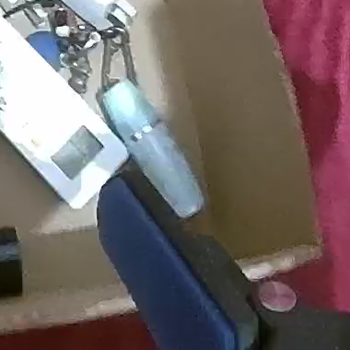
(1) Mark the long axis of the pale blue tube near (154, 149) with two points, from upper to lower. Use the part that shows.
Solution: (109, 85) and (197, 214)
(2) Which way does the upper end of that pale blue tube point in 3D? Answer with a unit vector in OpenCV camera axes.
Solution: (-0.58, -0.81, -0.08)
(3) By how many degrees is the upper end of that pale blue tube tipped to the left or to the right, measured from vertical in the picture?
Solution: to the left by 34 degrees
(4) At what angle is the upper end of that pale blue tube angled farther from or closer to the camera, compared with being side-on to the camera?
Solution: closer to the camera by 1 degree
